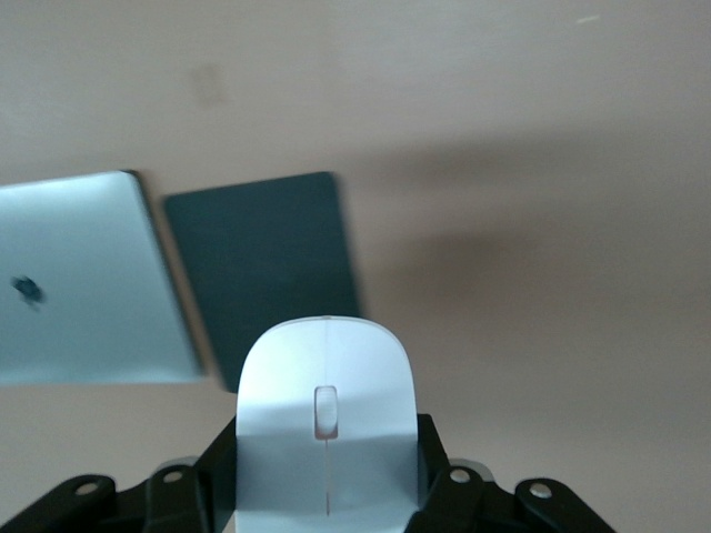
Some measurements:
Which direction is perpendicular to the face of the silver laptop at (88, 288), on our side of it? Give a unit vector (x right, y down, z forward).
[-0.18, 0.38, -0.91]
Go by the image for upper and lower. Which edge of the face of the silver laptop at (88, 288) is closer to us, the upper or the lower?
upper
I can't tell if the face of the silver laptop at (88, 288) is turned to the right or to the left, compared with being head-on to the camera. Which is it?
left
